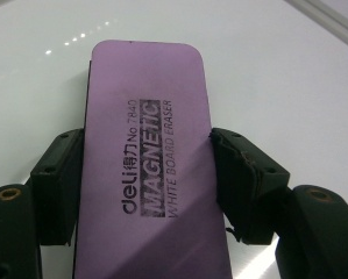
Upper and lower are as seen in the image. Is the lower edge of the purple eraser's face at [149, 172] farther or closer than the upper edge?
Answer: closer
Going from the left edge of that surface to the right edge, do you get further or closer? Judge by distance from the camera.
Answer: further
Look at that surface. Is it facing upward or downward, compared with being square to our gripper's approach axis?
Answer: up
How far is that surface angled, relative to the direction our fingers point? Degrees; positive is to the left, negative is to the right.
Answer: -4
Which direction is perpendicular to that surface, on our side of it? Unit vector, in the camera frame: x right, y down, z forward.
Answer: x=0.24, y=-0.37, z=-0.90
